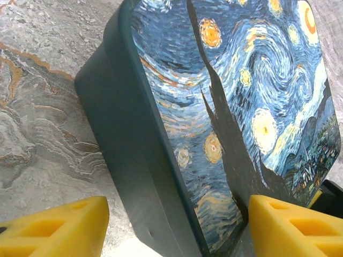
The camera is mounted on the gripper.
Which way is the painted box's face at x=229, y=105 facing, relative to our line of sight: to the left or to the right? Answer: To the right.
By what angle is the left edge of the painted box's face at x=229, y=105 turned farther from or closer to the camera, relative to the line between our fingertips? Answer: 38 deg closer to the camera.
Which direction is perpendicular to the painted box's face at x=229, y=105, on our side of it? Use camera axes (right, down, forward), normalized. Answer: (0.59, -0.08, -0.80)
